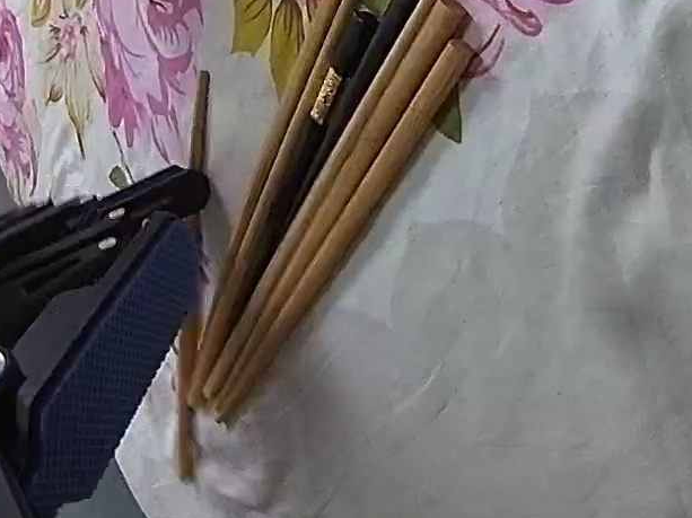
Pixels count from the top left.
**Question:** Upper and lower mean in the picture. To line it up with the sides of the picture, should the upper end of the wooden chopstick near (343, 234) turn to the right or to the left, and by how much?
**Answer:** turn it left by 33°

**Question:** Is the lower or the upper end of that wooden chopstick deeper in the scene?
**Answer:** lower

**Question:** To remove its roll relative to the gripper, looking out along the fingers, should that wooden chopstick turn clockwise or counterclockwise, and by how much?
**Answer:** turn it CCW by 30°

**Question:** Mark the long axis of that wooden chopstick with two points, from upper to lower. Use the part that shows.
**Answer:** (466, 44) and (221, 421)

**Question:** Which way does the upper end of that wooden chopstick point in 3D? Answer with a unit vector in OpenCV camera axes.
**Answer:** [0.40, -0.59, -0.70]

